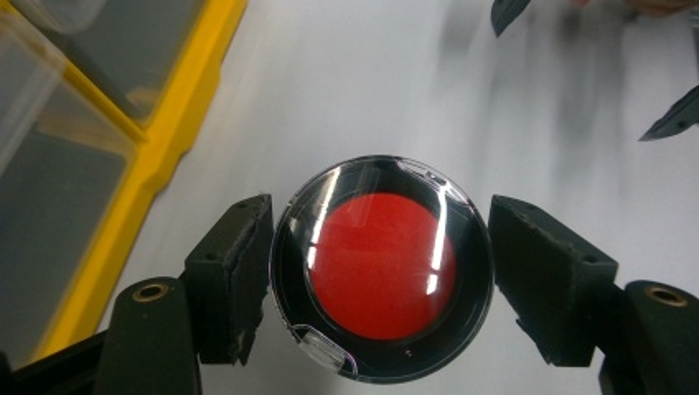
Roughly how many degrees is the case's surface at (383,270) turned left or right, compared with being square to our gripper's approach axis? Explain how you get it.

Normal (right, down, forward): [0.00, -0.24, -0.97]
Fingers: [0.00, -0.30, 0.95]
Result: 0 deg.

